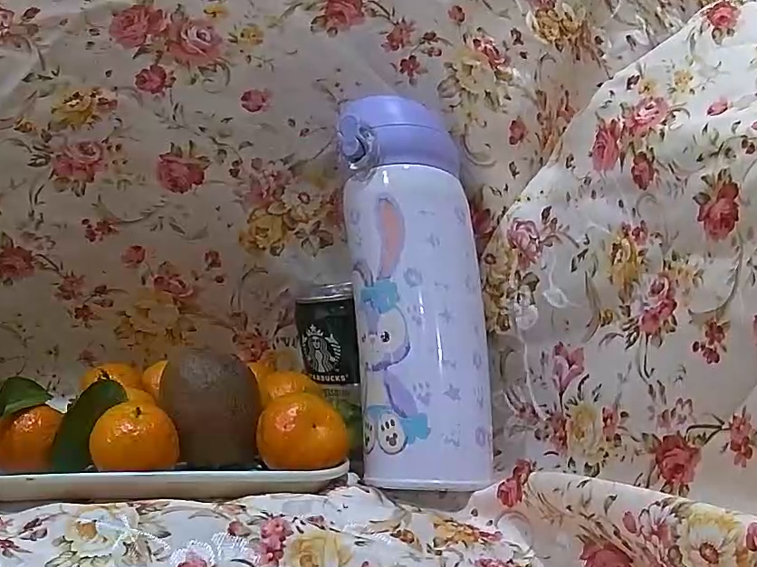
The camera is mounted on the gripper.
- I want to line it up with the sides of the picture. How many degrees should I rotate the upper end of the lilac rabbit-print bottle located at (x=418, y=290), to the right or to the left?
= Turn it 7 degrees right
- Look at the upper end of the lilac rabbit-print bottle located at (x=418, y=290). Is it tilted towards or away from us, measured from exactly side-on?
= Away
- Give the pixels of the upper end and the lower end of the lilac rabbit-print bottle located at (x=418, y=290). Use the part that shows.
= (x=383, y=96) and (x=429, y=488)
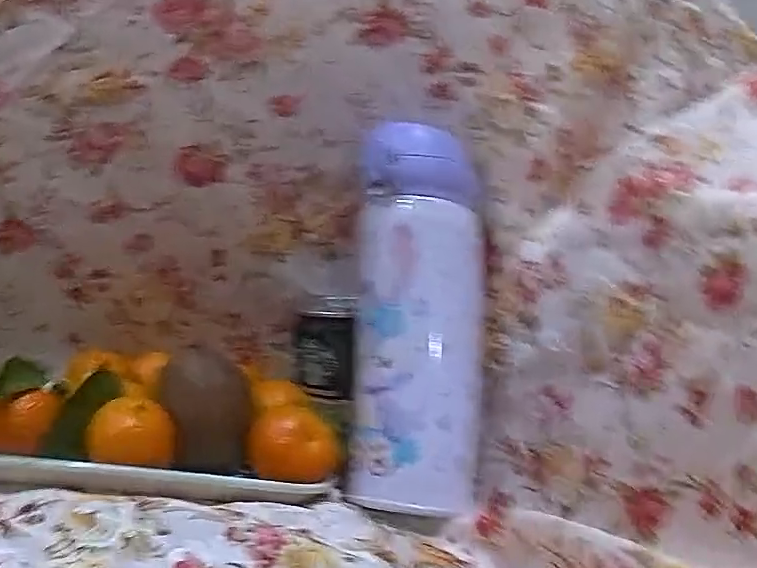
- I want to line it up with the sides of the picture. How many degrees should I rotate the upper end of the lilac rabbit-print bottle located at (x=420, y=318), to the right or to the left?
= Turn it 1 degree left
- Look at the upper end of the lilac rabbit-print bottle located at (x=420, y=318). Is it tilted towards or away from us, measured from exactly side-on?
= Away
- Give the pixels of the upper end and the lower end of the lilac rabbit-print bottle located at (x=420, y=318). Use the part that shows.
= (x=416, y=123) and (x=407, y=514)
